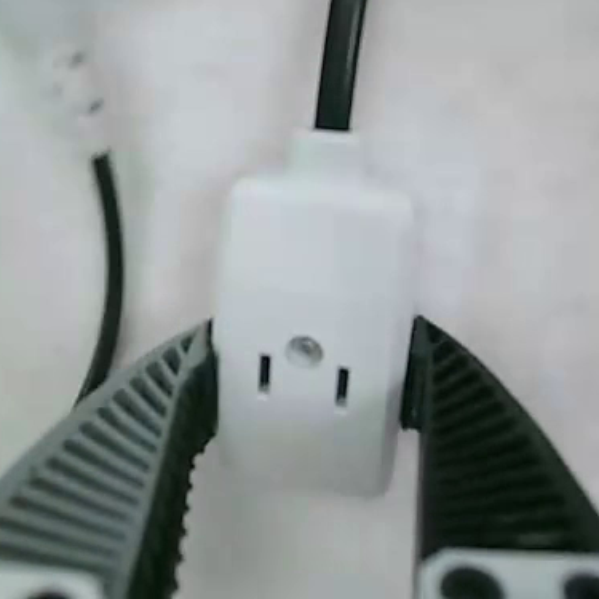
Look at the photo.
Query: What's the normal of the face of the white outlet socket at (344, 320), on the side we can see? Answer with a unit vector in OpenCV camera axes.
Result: (-0.18, 0.26, -0.95)
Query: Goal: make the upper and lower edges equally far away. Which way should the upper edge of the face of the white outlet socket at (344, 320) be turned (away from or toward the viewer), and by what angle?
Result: turn it away from the viewer by 17°
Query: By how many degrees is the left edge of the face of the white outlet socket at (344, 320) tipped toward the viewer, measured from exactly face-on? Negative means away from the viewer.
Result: -7
